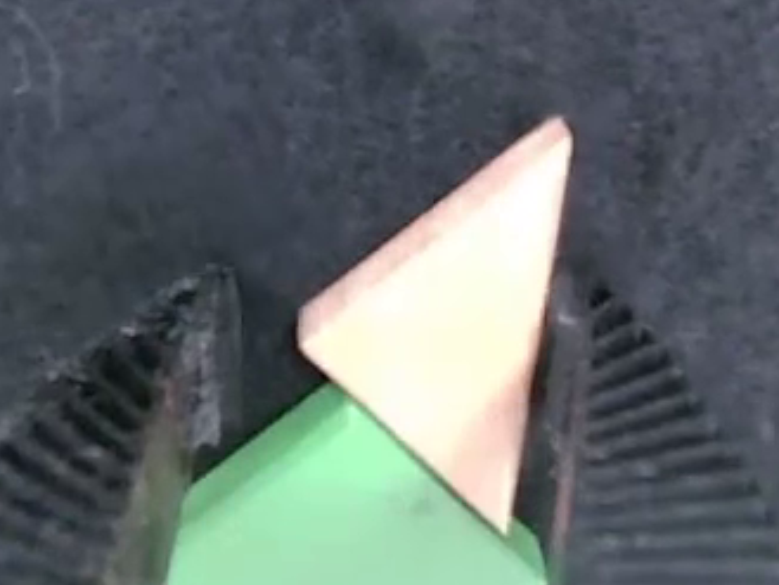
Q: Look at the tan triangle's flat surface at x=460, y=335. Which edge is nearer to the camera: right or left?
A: the left edge
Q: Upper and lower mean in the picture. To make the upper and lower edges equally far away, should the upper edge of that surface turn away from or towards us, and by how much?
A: turn it away from us by 31 degrees
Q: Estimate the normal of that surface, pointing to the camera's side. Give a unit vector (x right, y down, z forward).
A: [0.12, 0.48, -0.87]
